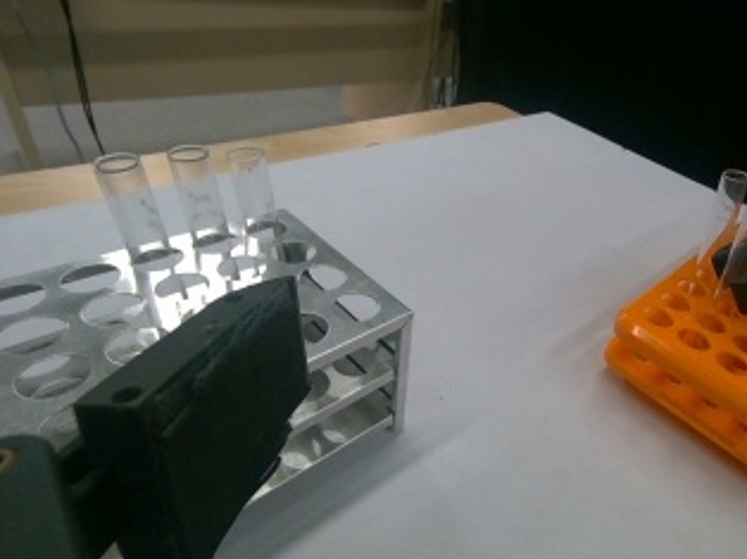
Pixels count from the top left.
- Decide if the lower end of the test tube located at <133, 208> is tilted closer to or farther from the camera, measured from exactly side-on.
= Farther
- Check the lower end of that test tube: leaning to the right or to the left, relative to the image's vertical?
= Right
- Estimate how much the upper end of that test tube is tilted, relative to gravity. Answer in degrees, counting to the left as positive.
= 4
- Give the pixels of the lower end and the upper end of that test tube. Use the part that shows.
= <153, 260> and <112, 153>
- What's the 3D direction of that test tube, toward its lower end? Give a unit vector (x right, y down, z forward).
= x=0.05, y=0.80, z=0.60
